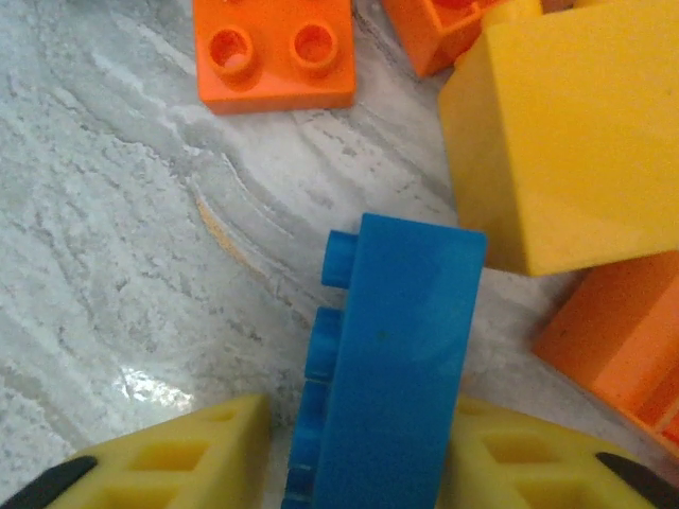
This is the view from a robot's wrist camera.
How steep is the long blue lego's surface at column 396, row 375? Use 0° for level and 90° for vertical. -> 2 degrees
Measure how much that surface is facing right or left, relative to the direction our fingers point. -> 0 degrees
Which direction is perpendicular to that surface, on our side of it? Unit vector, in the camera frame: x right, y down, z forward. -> [-0.01, 0.06, -1.00]
